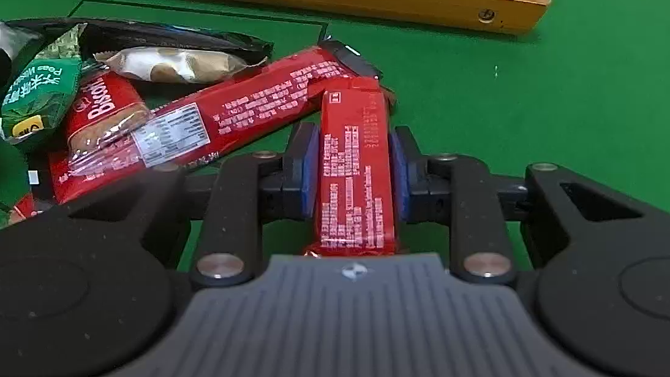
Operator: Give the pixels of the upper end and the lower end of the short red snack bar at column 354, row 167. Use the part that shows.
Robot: column 355, row 77 and column 353, row 256
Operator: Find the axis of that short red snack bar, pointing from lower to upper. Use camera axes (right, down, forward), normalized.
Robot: [0.04, -0.81, 0.59]
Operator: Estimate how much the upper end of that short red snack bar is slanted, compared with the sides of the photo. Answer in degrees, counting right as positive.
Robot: 0
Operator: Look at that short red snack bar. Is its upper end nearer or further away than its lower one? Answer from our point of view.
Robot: further away
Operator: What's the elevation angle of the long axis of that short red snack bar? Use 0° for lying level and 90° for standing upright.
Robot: 5 degrees
